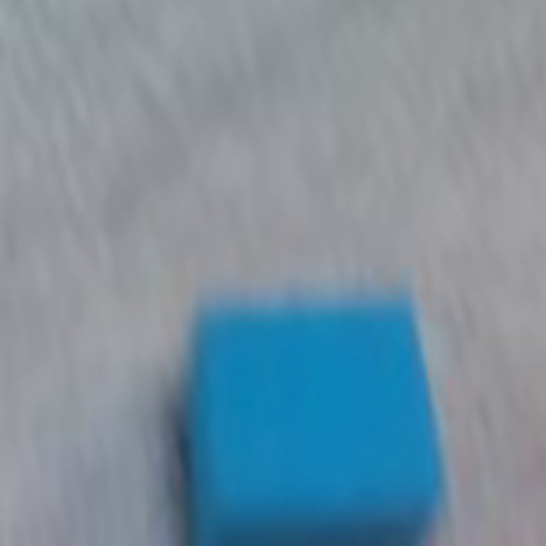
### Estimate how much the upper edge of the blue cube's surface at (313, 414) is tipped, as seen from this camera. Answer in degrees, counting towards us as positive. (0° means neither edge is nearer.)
-23

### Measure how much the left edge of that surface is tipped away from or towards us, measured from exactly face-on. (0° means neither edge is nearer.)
towards by 4 deg

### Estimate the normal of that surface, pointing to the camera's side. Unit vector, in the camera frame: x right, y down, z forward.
(0.04, -0.44, -0.89)

